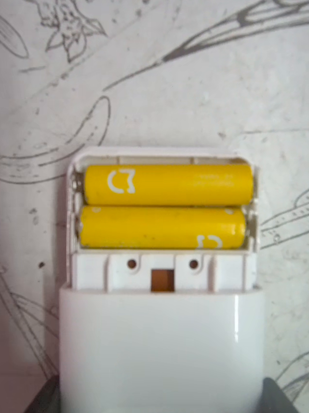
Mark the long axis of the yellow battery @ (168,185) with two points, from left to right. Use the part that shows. (83,184) and (253,186)
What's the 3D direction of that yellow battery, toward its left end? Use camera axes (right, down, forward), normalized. [-1.00, -0.01, 0.00]
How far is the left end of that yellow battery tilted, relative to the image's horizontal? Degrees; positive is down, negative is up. -1
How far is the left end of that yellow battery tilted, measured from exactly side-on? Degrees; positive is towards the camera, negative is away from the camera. 3
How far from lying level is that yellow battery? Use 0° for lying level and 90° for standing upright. 2°
